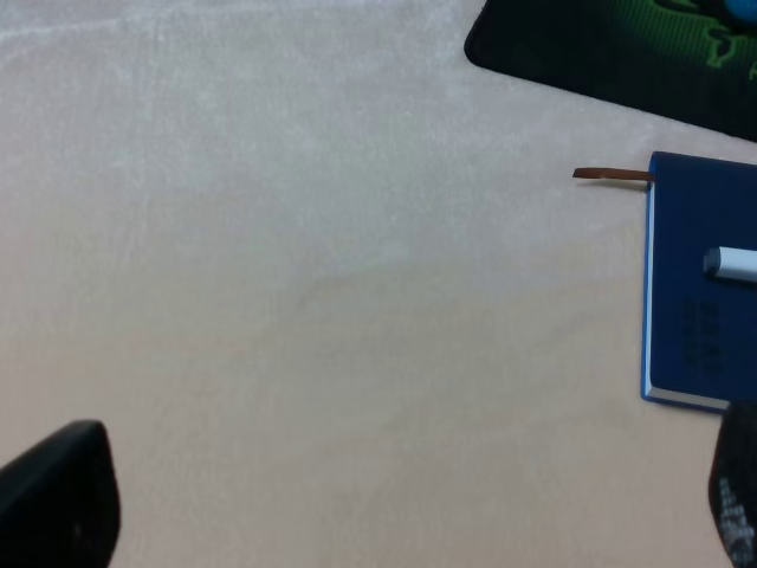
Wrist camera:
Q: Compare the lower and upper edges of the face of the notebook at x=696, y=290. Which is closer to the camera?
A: lower
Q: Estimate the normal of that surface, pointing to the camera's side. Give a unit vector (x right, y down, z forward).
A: [-0.04, -0.51, -0.86]
